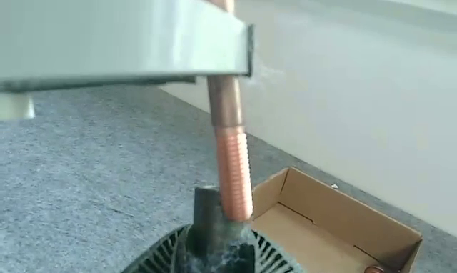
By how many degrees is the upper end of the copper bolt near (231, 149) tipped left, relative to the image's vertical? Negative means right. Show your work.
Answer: Ends: upper (222, 75); lower (239, 221)
Result: 7
